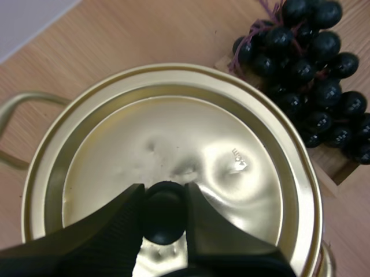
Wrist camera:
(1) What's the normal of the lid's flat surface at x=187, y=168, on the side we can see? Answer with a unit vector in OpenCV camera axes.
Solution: [-0.04, -0.05, -1.00]
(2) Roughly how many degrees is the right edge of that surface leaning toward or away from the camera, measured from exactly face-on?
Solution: 2 degrees toward the camera
